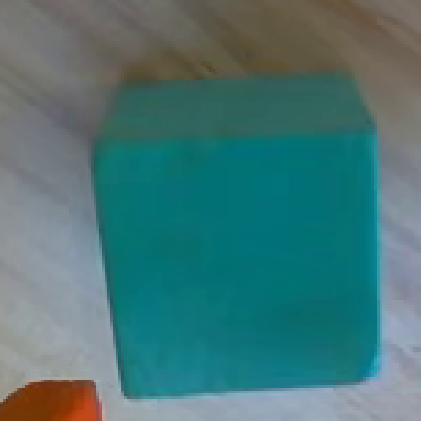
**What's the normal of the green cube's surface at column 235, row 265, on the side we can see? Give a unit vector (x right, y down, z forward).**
[-0.01, 0.30, -0.95]

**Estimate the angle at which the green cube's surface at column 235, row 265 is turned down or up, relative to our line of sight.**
20° down

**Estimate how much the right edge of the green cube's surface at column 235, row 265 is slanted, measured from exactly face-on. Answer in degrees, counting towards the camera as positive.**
-1

